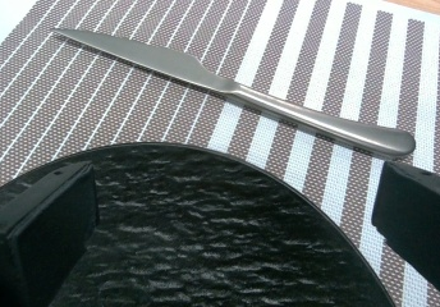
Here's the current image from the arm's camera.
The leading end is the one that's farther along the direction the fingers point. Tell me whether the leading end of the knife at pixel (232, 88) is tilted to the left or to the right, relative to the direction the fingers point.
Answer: Left.
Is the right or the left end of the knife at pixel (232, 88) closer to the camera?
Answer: Right.
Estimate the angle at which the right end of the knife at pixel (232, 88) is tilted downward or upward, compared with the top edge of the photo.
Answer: 21 deg down.
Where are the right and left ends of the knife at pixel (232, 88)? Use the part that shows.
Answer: (409, 156) and (55, 22)
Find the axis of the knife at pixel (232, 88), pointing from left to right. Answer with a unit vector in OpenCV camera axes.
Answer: (0.92, 0.38, -0.10)
